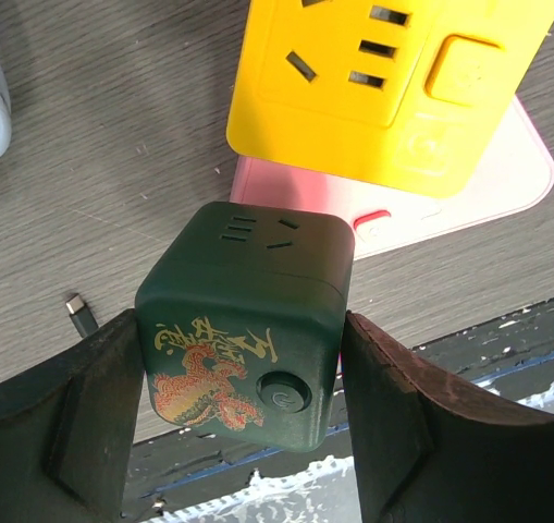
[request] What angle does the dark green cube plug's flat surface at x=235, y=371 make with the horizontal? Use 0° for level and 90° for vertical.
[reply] 23°
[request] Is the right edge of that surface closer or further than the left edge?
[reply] closer
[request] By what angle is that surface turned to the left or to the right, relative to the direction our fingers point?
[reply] to the left by 14°
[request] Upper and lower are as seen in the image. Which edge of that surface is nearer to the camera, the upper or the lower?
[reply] the upper edge
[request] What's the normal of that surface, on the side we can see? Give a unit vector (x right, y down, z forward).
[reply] x=-0.18, y=0.49, z=-0.85
